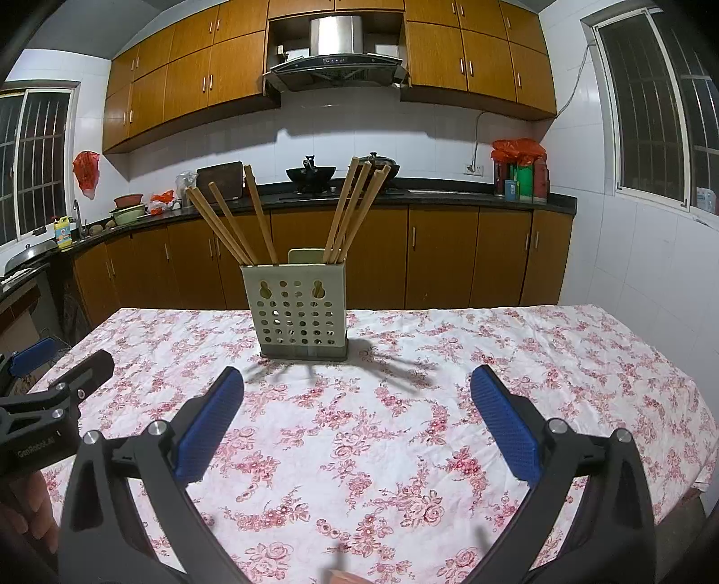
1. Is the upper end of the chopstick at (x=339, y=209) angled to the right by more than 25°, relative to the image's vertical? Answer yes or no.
No
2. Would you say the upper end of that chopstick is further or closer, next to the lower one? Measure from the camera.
Closer
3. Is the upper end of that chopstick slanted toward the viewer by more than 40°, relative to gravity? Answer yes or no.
No
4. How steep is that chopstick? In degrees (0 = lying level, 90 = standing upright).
61°
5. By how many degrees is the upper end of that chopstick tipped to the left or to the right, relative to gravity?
17° right
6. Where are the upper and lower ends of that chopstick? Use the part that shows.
(x=356, y=157) and (x=324, y=263)
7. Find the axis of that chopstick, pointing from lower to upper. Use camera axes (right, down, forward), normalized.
x=0.28, y=-0.65, z=-0.71
